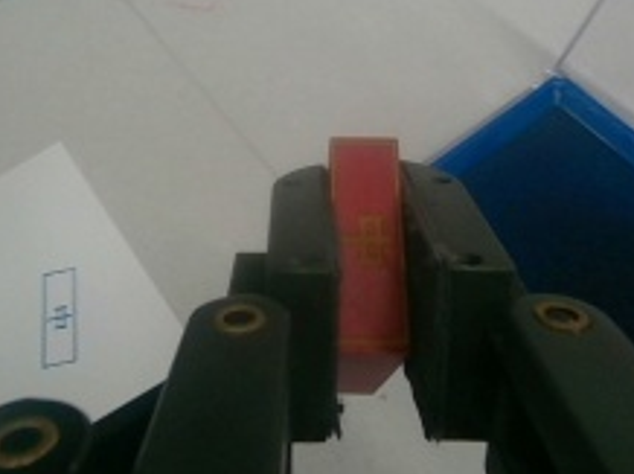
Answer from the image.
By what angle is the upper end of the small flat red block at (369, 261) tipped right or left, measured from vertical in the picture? 3° left
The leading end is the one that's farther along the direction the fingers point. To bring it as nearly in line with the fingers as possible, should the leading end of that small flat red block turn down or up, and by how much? turn it 42° down
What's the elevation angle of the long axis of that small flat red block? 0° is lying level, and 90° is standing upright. 1°
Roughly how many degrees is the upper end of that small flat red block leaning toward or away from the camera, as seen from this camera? 24° away from the camera
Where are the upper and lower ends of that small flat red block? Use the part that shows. (364, 137) and (375, 391)
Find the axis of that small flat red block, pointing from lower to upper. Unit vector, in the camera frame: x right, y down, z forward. (0.00, -0.90, 0.43)
